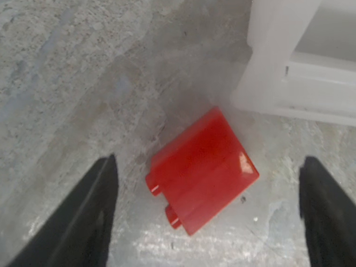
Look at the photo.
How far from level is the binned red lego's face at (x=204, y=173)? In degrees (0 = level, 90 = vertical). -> 1 deg
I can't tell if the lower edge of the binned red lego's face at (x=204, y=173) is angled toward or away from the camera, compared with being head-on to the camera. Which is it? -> Away
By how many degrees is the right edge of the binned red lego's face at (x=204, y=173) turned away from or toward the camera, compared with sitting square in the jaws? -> 7 deg away
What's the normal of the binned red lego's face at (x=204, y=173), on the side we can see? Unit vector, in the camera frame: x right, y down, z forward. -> [0.05, 0.27, -0.96]
